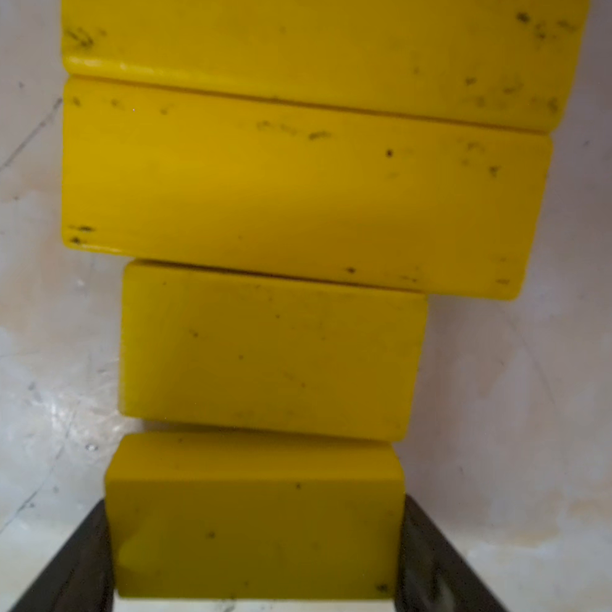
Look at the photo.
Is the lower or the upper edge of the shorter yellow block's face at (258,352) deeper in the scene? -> Lower
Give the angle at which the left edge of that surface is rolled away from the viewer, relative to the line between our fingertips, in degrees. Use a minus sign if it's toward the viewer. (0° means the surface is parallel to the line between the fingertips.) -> 0
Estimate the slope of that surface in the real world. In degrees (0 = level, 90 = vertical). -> 2 degrees
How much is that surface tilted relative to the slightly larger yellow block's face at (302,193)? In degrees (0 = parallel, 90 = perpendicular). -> 0 degrees
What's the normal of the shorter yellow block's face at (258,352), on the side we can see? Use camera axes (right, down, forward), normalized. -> x=0.15, y=0.25, z=-0.96
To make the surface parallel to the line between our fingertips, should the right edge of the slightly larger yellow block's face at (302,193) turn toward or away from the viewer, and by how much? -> 0 degrees
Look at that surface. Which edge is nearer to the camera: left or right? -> Left
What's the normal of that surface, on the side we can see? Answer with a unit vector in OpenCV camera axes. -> x=0.15, y=0.25, z=-0.96
